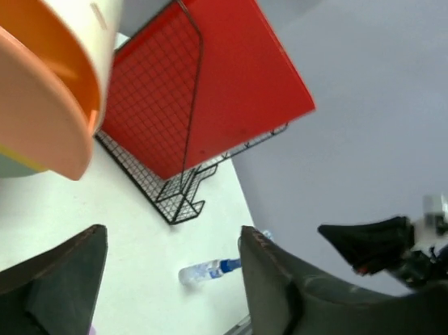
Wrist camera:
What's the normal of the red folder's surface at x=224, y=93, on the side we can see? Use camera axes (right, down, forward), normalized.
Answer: [-0.02, 0.74, -0.68]
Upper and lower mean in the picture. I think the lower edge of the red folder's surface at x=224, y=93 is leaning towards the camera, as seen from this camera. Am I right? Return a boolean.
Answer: False
